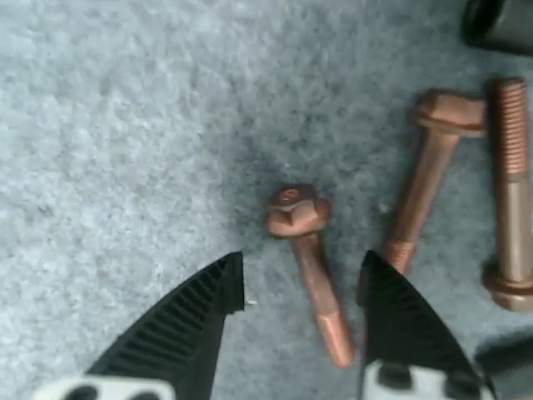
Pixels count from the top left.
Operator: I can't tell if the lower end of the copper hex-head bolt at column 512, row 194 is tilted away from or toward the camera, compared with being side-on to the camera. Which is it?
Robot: away
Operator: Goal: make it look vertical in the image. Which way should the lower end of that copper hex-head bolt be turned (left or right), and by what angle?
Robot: turn it 1 deg left
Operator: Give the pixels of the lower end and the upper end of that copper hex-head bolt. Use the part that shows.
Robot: column 513, row 310 and column 509, row 78
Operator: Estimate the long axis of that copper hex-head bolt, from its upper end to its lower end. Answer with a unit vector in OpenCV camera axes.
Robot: [0.21, 0.93, 0.30]
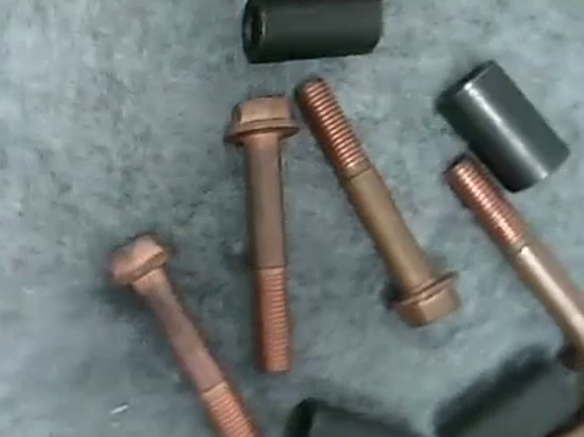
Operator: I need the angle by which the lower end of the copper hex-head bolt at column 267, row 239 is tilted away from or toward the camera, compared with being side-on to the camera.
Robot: 3 deg toward
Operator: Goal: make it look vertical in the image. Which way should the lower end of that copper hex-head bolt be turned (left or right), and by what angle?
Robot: turn it 4 deg left
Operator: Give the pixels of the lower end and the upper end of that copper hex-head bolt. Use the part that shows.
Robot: column 277, row 372 and column 258, row 99
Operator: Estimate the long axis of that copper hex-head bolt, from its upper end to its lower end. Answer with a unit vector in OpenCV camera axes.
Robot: [0.09, 0.99, -0.07]
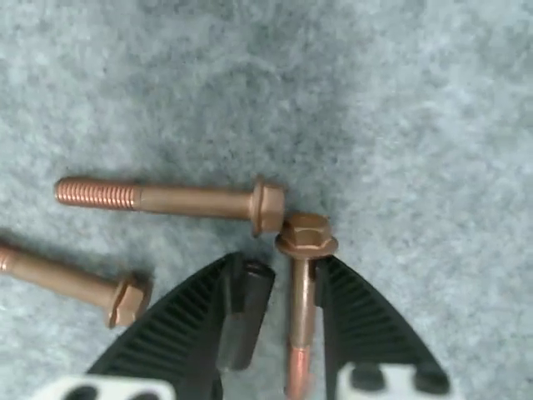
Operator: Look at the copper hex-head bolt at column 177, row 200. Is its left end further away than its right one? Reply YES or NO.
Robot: YES
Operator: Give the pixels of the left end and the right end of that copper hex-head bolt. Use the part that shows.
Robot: column 54, row 191 and column 284, row 208
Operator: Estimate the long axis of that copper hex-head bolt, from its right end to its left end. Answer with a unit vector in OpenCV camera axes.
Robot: [-0.99, -0.07, 0.08]
